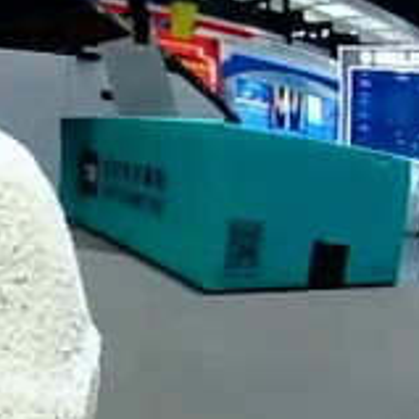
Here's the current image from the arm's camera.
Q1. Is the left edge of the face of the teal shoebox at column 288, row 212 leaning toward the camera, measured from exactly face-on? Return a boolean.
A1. True

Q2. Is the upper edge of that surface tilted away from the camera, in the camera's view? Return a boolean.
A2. False

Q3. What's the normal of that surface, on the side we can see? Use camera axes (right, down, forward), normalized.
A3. (0.57, 0.18, -0.80)

